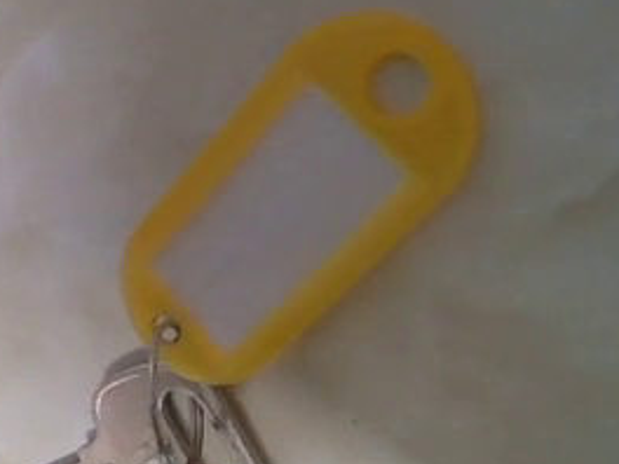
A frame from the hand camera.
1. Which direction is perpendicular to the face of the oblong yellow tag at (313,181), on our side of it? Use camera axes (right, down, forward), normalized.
[-0.38, 0.21, -0.90]
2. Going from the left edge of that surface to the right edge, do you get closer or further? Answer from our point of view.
closer
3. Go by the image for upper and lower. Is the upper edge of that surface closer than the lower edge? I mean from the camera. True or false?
true
